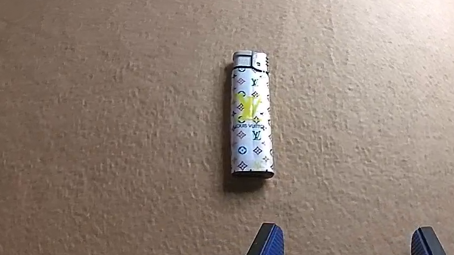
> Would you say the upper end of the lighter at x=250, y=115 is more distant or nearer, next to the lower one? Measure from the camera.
more distant
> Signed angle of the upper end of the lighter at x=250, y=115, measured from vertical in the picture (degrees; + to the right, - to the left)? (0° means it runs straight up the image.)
-3
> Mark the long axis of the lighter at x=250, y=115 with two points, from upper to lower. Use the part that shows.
x=248, y=51 and x=254, y=179
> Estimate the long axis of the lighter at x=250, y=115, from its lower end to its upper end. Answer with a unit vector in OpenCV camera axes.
[-0.02, -0.88, 0.47]
